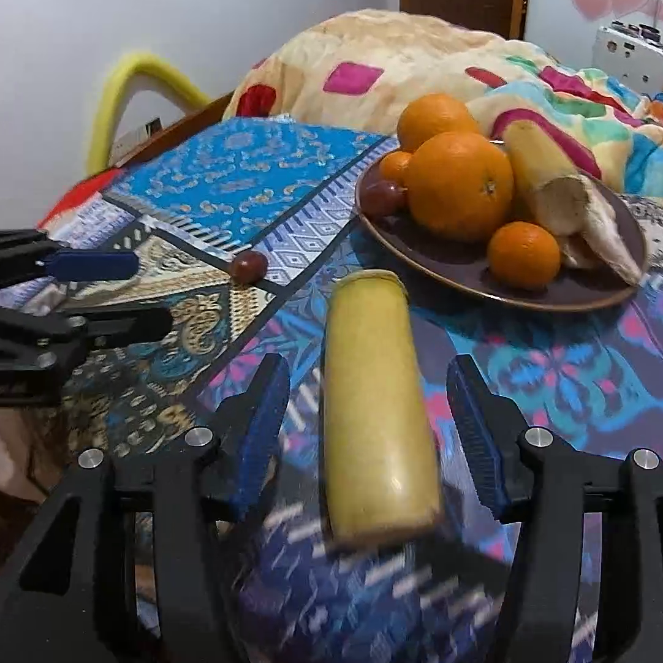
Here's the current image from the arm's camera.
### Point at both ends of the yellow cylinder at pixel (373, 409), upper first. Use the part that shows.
(362, 270) and (383, 546)

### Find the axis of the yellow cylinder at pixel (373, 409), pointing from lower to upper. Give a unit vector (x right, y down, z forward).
(0.01, -0.76, 0.65)

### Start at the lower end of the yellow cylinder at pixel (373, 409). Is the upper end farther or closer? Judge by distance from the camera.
Farther

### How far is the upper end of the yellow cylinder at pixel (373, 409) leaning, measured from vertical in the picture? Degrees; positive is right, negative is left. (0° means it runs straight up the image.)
-4

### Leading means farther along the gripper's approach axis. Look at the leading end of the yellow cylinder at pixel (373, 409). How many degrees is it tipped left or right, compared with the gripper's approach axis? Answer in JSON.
{"direction": "left", "degrees": 3}

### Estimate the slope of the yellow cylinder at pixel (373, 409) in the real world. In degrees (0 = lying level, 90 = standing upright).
2 degrees

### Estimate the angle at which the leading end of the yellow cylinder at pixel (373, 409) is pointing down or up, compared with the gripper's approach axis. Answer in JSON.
{"direction": "up", "degrees": 26}

